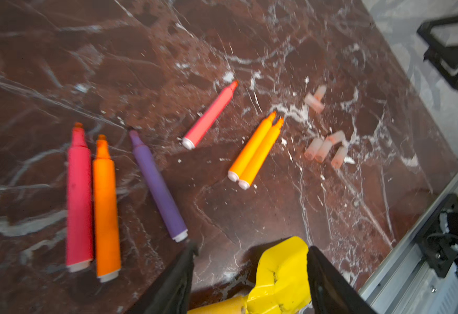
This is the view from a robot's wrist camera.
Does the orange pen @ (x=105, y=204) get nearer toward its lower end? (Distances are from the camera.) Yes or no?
yes
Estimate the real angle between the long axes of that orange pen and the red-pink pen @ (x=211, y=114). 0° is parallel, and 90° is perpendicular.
44 degrees
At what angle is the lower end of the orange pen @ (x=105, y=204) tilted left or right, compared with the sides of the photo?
right by 3 degrees
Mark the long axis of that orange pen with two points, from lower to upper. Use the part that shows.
(x=108, y=280) and (x=102, y=134)
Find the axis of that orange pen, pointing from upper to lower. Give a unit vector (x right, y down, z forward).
x=0.22, y=0.93, z=-0.28
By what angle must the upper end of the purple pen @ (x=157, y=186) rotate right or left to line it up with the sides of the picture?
turn it right by 26 degrees
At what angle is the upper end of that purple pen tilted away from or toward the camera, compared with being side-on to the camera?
away from the camera by 12 degrees
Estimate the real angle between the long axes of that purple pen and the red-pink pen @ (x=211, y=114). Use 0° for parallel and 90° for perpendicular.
61 degrees
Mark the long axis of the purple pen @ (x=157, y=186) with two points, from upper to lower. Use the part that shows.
(x=130, y=130) and (x=183, y=240)
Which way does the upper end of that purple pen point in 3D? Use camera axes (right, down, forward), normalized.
x=-0.49, y=-0.86, z=0.15
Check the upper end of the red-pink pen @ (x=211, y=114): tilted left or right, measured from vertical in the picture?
right
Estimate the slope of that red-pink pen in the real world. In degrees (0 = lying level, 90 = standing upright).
0 degrees
